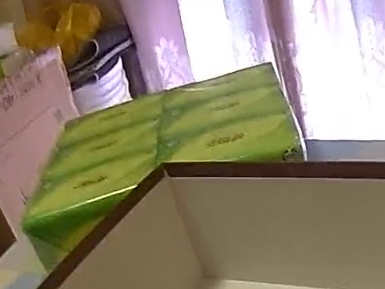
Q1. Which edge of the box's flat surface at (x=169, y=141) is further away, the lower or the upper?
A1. Upper

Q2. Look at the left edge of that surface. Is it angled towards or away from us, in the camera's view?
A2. Away

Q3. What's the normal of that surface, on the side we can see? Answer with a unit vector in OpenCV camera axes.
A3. (-0.28, -0.87, -0.39)

